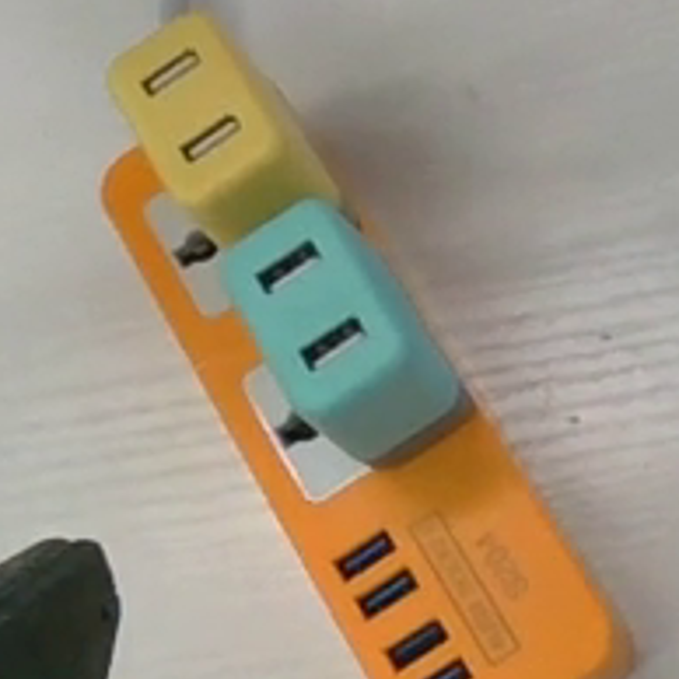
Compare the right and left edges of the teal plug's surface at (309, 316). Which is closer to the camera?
right
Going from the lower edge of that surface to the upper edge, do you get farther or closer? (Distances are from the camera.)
farther
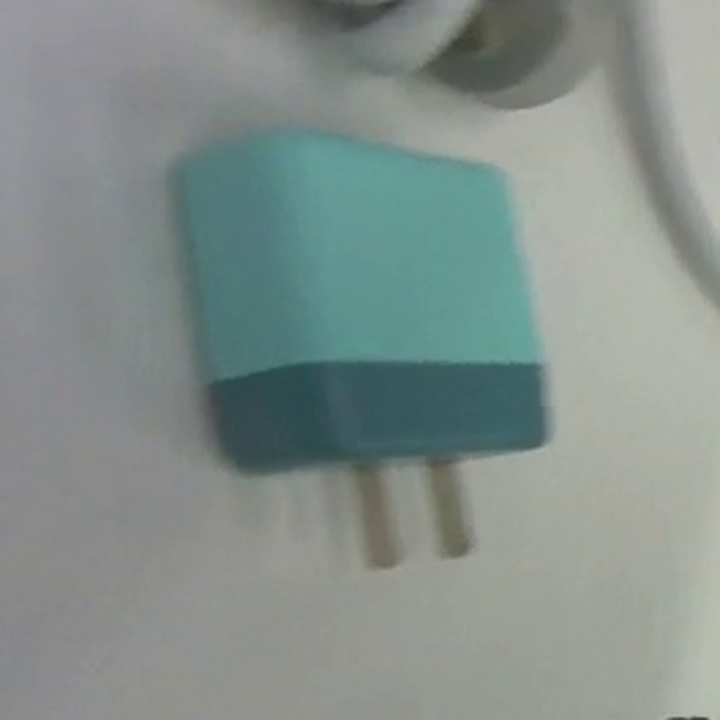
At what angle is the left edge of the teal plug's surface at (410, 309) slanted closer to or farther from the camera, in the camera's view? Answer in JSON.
{"direction": "closer", "degrees": 34}
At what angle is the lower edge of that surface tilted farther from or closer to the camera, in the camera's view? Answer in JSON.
{"direction": "closer", "degrees": 15}
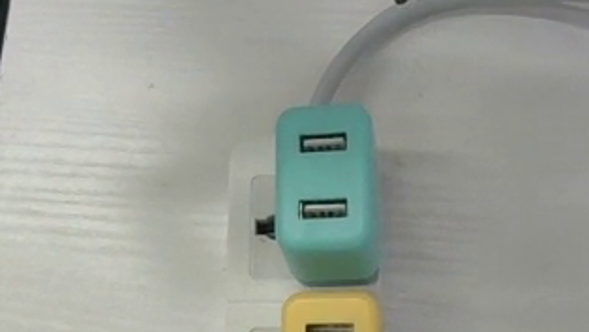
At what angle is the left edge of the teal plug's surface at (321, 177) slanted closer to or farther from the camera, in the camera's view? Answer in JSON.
{"direction": "farther", "degrees": 4}
